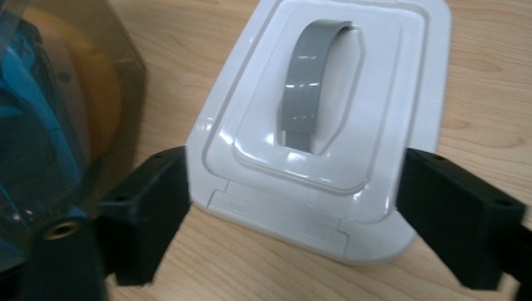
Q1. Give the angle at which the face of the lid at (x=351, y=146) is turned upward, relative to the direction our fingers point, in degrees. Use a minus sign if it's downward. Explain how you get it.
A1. Normal (right, down, forward): [-0.13, -0.42, -0.90]
Fingers: [-0.01, -0.31, 0.95]
Result: 43

